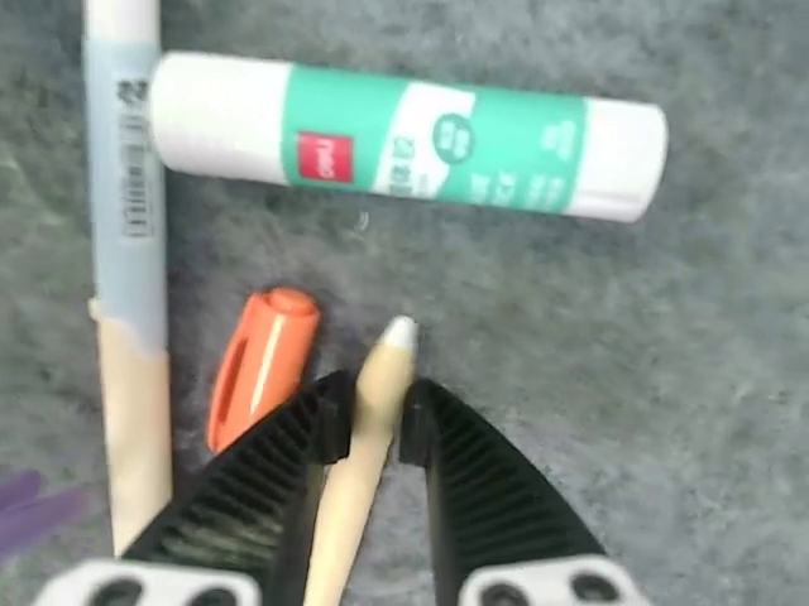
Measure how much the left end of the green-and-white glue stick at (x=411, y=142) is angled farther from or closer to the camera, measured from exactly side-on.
farther by 3 degrees

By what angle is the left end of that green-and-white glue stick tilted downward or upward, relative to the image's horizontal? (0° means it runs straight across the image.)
up by 7 degrees

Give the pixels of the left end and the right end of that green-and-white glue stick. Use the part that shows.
(x=151, y=109) and (x=662, y=172)

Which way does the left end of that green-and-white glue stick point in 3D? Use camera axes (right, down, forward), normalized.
[-0.99, -0.12, 0.03]

